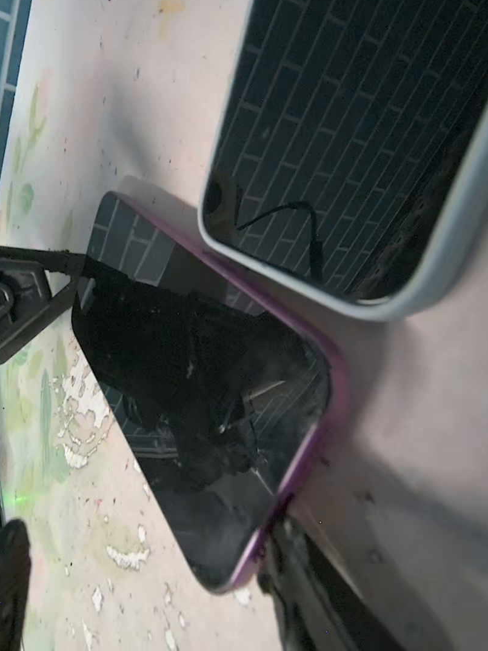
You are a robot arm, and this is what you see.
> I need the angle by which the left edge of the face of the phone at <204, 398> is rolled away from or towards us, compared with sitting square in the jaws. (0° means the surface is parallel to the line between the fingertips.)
Away from us by 57 degrees
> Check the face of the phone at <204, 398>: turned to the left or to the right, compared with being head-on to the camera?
To the left
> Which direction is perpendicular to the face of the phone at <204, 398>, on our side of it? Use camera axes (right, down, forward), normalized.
(-0.68, -0.08, -0.73)
